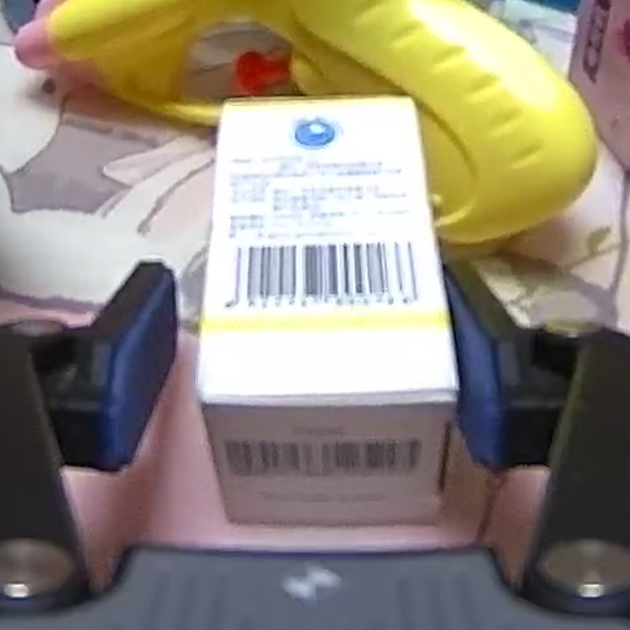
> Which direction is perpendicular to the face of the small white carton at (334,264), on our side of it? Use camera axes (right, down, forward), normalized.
x=-0.02, y=-0.61, z=-0.79
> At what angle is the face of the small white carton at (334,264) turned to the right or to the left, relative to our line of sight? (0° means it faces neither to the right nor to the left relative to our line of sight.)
1 degree to the left
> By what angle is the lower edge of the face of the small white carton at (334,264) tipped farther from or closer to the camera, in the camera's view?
41 degrees closer to the camera
